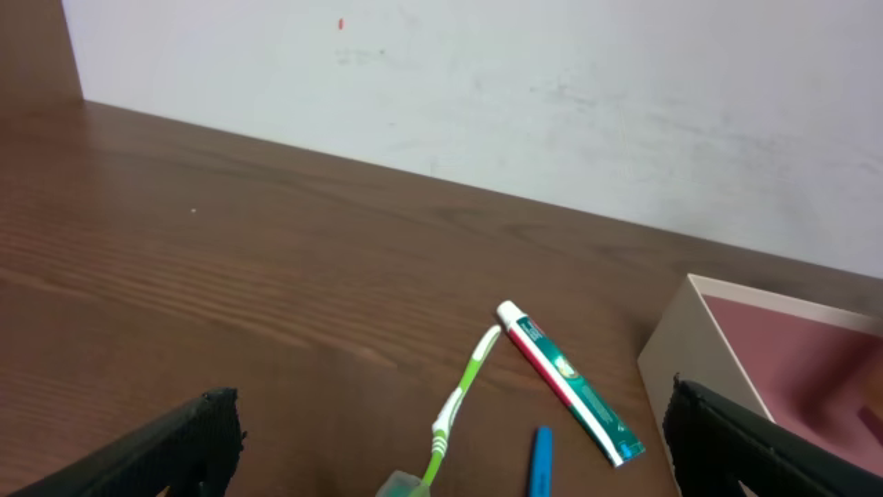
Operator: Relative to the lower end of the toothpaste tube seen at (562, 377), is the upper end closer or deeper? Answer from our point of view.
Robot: deeper
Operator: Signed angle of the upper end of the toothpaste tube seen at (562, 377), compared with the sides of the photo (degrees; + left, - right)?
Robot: 40
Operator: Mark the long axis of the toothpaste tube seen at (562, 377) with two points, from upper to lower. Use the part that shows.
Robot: (501, 304) and (631, 460)
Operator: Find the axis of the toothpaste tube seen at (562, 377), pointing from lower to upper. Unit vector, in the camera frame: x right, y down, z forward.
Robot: (-0.48, -0.60, 0.64)
